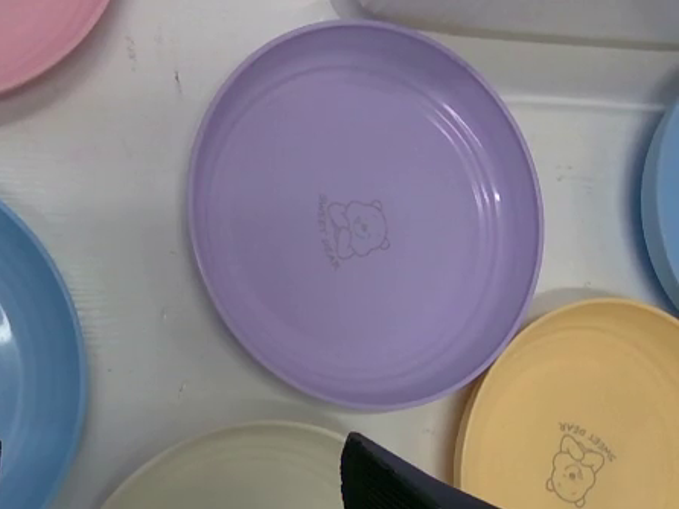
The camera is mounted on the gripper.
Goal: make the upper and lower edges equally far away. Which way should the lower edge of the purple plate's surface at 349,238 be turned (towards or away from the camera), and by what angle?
Turn it away from the camera by 14 deg.
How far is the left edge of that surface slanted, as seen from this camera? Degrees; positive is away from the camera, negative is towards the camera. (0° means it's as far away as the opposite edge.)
-27
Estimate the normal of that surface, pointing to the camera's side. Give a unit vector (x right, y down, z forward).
(0.42, -0.20, -0.88)
